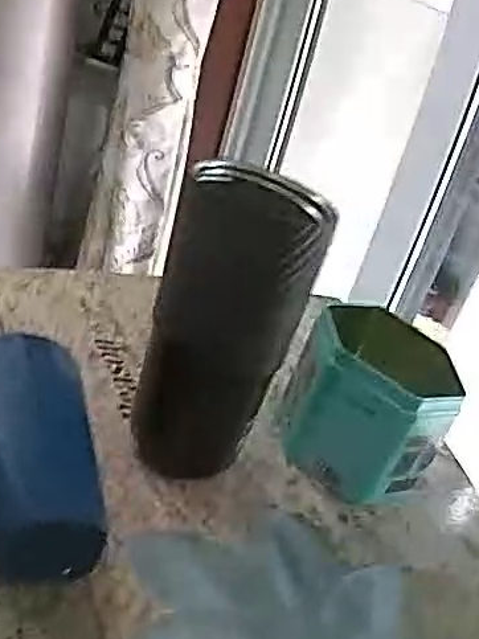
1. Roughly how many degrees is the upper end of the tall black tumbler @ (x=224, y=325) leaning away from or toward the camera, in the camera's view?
31 degrees toward.
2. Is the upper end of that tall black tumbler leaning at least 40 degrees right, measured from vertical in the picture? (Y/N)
N
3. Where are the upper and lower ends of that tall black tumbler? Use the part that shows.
(x=269, y=171) and (x=174, y=479)
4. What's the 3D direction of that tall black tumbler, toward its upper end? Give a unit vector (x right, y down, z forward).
(0.29, -0.83, -0.48)
